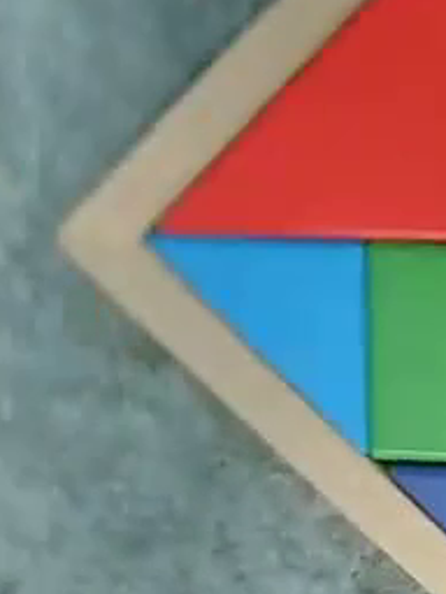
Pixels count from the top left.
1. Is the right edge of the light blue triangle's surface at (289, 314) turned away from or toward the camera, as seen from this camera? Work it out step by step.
Normal (right, down, forward): [-0.40, 0.08, -0.91]
Result: toward the camera
